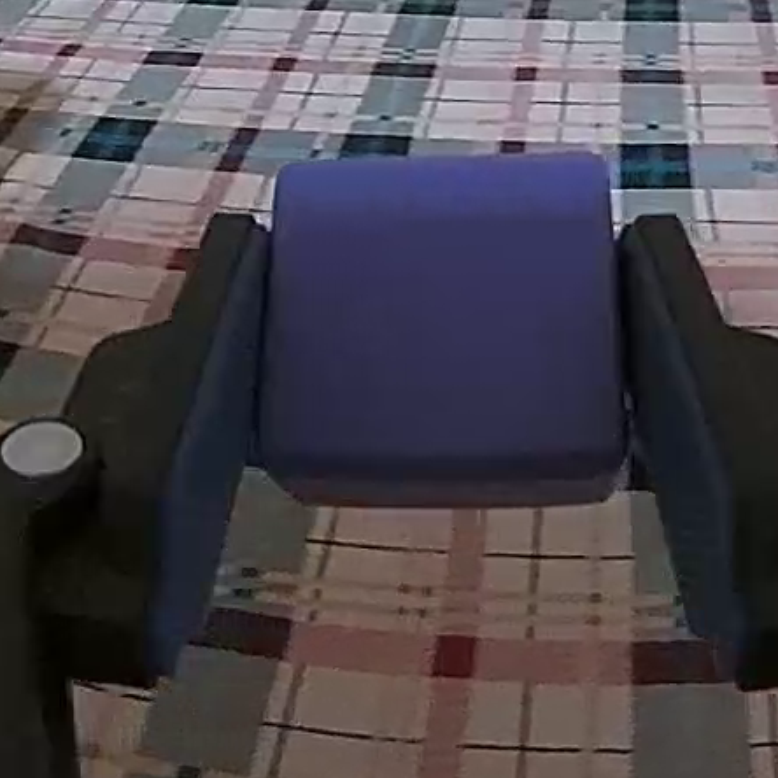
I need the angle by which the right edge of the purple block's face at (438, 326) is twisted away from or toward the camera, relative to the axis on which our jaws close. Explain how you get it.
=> Normal (right, down, forward): x=-0.10, y=-0.32, z=-0.94
Line between the fingertips: x=1.00, y=0.01, z=-0.04
Result: toward by 4°
